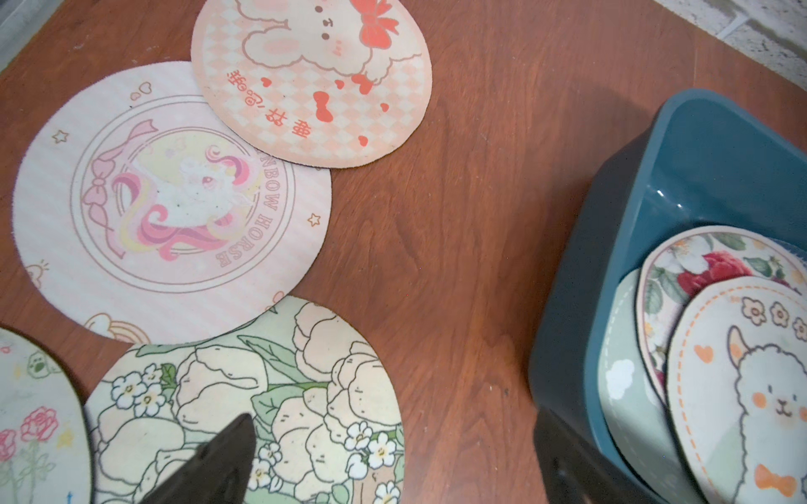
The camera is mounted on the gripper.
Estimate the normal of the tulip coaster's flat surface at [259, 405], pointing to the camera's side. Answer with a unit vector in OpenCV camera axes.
[0.21, -0.23, -0.95]

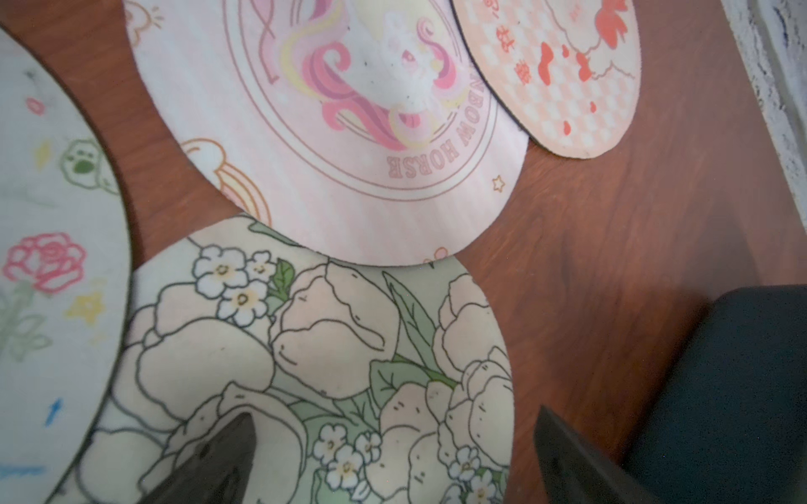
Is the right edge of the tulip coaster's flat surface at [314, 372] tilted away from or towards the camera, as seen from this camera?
away from the camera

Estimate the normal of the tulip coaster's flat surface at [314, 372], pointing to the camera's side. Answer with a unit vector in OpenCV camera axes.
[0.43, -0.07, -0.90]

